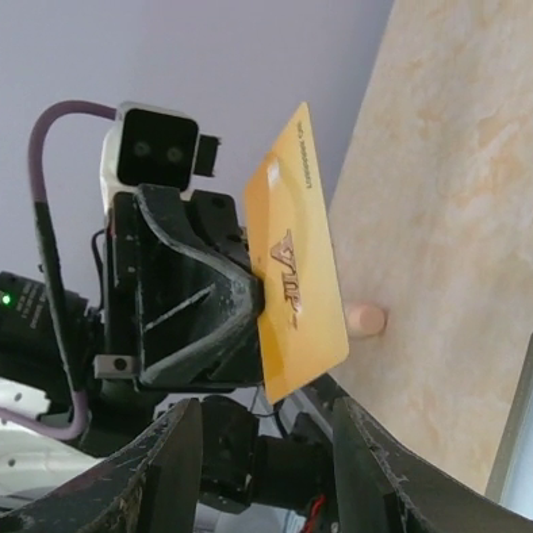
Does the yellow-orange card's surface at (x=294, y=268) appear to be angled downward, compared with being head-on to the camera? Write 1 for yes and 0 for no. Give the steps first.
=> Normal (right, down, forward): [-0.91, -0.08, -0.42]
Result: 0
